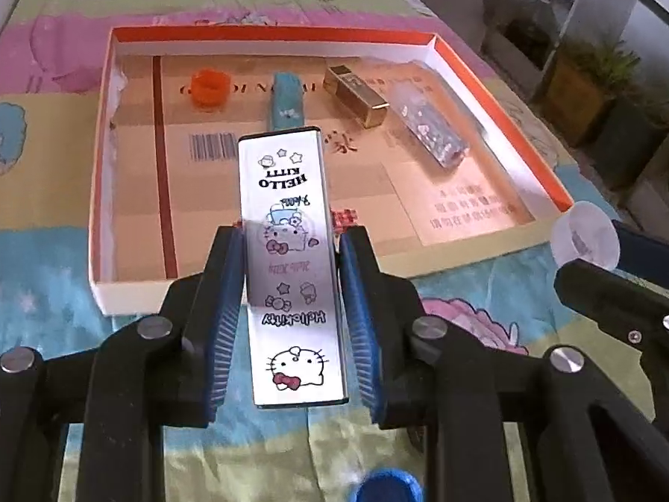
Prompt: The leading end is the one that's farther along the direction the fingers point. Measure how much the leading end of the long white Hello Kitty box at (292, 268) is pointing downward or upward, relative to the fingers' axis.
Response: 47 degrees up.

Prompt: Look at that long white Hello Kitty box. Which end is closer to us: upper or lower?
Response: Lower.

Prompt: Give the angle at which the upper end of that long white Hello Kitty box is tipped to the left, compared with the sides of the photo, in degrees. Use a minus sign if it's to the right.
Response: 4

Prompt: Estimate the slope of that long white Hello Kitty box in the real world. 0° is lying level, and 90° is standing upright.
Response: 21 degrees.

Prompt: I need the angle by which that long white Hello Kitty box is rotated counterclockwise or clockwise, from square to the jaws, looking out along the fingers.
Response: 5 degrees CCW.

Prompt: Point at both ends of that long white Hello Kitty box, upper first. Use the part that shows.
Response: (283, 127) and (302, 407)

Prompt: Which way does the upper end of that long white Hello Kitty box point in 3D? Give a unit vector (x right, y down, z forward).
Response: [-0.10, -0.98, 0.20]

